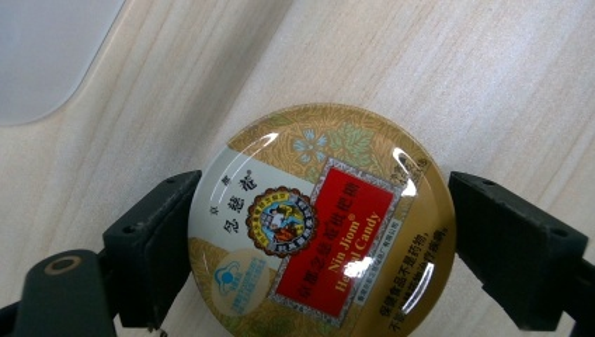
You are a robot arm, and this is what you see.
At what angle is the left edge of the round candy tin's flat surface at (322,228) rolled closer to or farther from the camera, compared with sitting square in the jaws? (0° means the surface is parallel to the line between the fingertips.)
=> 0°
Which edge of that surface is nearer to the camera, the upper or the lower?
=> the upper edge
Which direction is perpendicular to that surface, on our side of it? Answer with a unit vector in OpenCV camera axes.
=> x=0.01, y=0.09, z=-1.00
